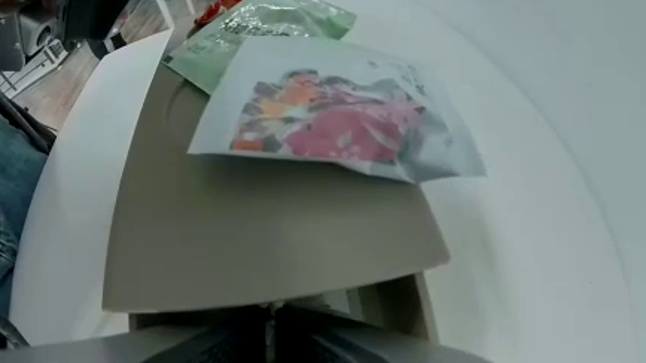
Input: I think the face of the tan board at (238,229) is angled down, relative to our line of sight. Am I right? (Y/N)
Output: N
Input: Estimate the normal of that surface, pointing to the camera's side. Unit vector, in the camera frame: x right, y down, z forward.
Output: (0.07, -0.50, -0.86)
